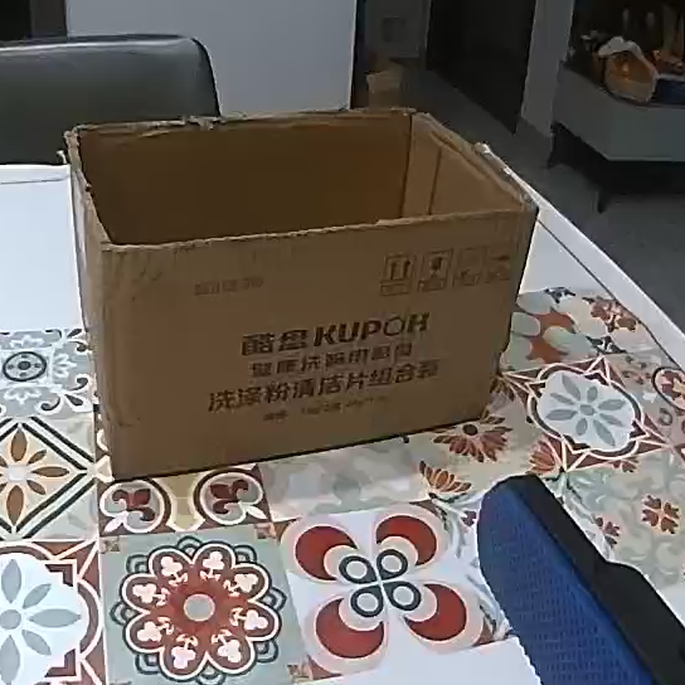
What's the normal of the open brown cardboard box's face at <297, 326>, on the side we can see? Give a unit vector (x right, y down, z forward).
x=0.36, y=0.61, z=-0.71
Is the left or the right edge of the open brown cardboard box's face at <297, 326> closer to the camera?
the left edge
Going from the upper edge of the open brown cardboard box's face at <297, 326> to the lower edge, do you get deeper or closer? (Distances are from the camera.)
deeper
